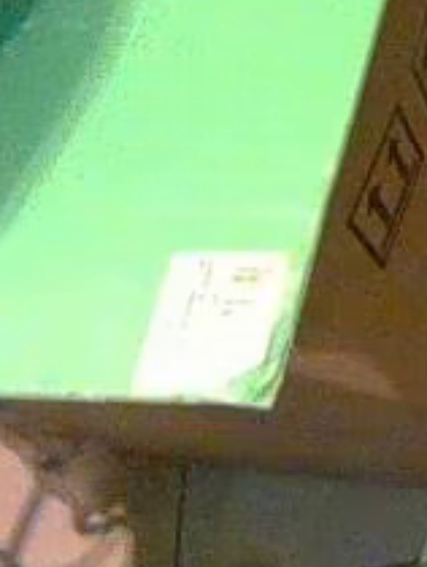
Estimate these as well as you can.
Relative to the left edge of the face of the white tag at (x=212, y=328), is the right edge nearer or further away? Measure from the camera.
nearer
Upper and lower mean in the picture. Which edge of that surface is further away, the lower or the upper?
upper
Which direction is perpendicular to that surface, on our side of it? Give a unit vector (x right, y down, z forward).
(-0.26, -0.28, -0.92)
